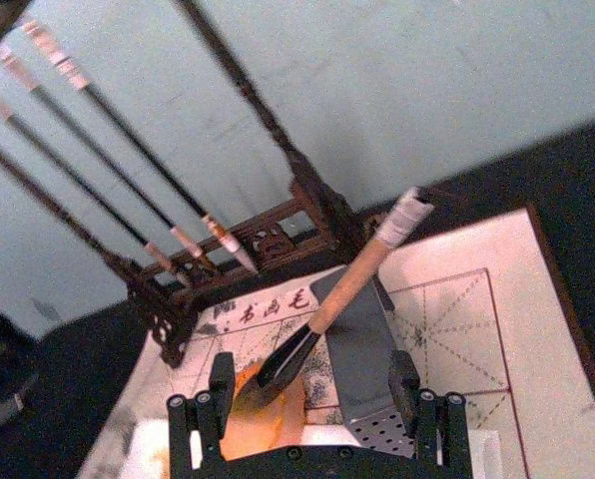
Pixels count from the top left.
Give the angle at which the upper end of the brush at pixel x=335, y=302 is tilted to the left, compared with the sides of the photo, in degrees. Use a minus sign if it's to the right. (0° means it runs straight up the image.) -39
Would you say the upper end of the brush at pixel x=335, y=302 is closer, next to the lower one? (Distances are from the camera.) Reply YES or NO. YES
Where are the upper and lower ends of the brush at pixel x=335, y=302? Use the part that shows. x=426, y=190 and x=240, y=417
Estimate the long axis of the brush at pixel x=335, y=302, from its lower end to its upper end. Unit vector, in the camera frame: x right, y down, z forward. (0.47, -0.72, -0.51)
